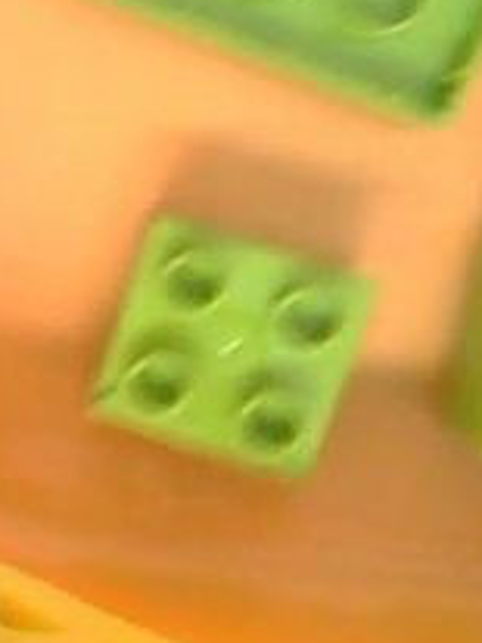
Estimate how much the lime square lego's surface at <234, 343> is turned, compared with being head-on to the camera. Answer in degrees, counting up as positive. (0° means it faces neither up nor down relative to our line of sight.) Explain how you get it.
Normal (right, down, forward): [0.06, 0.10, -0.99]
Result: -7
